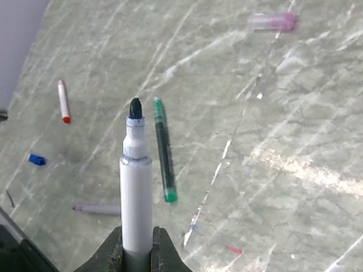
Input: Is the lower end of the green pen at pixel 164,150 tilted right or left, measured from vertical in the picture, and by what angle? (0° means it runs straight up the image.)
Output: Right by 7°
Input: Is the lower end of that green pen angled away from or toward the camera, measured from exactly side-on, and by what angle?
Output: Toward by 30°
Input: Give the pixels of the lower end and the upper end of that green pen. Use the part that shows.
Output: 170,202 and 157,97
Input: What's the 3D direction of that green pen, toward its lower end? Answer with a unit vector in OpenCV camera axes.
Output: (0.13, 0.85, -0.51)
